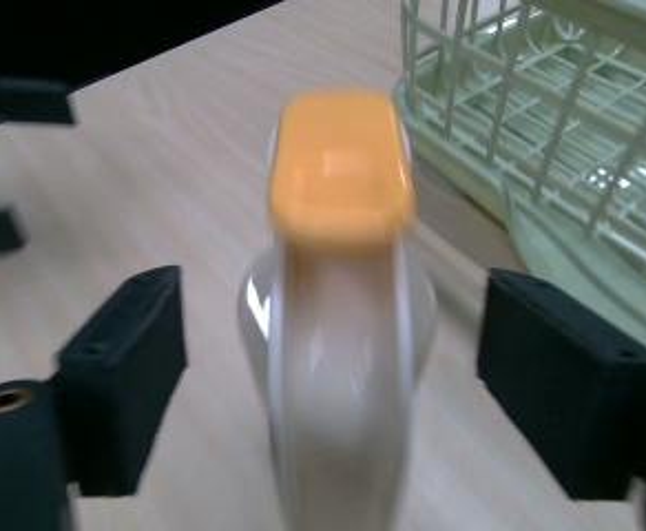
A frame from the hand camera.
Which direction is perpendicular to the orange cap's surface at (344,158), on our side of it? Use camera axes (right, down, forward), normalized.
(-0.01, -0.60, -0.80)
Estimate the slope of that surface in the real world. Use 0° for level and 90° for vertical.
1 degree
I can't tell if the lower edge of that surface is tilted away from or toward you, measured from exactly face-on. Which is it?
toward me
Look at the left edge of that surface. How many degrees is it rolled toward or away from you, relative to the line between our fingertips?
away from me by 5 degrees
